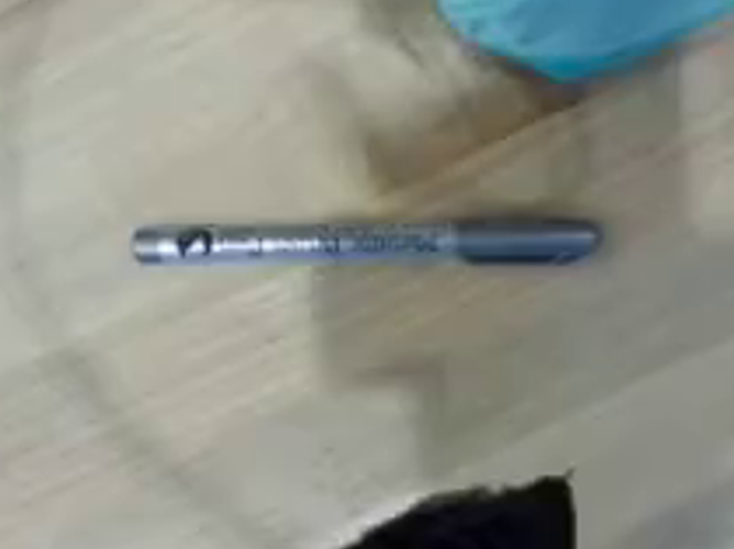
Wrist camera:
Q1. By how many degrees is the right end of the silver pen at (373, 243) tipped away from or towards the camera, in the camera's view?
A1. towards the camera by 6°

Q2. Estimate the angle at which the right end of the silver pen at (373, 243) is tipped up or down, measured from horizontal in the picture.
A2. up by 1°

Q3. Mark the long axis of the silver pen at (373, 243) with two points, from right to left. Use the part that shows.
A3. (599, 239) and (134, 246)

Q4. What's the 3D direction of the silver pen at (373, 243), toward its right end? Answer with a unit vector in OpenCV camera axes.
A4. x=0.99, y=-0.03, z=-0.10

